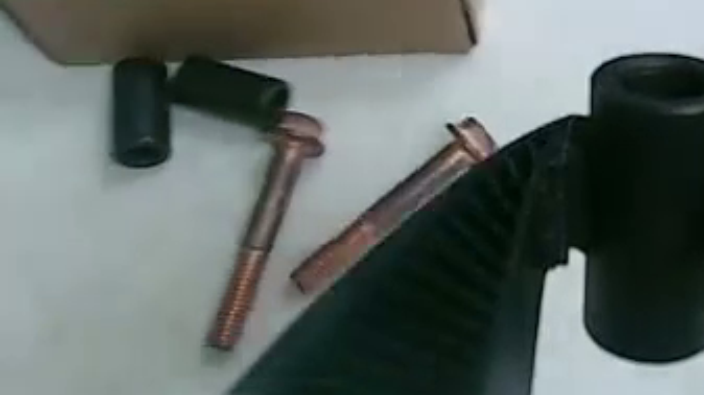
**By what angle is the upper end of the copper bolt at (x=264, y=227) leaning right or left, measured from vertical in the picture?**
21 deg right

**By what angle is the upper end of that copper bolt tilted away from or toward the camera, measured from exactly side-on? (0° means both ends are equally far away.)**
12 deg away from the camera

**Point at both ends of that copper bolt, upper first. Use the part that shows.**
(x=306, y=115) and (x=218, y=348)

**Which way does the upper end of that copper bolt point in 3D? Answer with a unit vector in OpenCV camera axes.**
[0.27, -0.93, 0.25]

